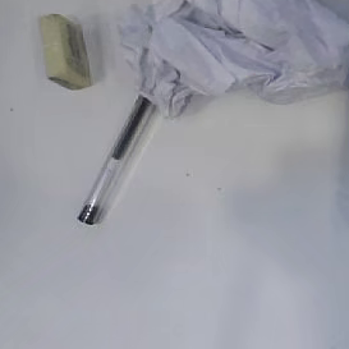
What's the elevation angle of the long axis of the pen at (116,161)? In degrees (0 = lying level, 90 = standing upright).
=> 2 deg
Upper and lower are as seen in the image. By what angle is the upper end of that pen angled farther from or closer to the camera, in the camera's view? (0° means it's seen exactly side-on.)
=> closer to the camera by 8 deg
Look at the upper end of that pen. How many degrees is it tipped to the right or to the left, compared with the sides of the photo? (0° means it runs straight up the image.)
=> to the right by 27 deg
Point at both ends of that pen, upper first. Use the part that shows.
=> (147,99) and (84,223)
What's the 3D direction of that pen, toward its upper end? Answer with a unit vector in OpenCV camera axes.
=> [0.45, -0.89, -0.11]
